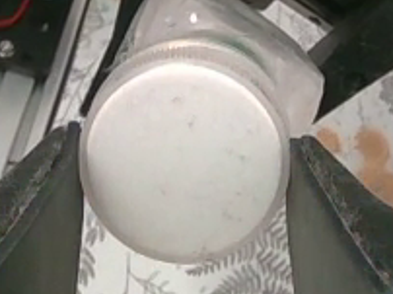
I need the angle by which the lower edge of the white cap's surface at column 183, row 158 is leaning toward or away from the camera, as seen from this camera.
Away by 16°.
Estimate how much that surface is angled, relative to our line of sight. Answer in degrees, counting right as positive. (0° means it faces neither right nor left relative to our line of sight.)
-3
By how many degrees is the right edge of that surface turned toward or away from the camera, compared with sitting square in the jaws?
Toward by 2°.
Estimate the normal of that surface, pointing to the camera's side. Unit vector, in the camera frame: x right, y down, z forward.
[-0.04, 0.26, -0.96]
